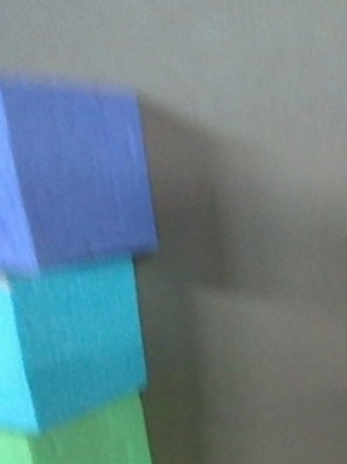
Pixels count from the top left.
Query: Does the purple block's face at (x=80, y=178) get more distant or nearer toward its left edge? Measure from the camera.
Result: nearer
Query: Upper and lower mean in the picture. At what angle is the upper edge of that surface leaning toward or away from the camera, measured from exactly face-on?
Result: 1 degree toward
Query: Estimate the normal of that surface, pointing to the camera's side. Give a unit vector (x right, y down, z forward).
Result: [0.82, 0.04, -0.56]
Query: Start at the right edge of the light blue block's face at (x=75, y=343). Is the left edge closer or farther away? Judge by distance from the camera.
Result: closer
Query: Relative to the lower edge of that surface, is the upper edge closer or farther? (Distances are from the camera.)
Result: closer
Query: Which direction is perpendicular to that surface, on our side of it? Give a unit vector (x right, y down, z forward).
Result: [0.81, 0.10, -0.58]
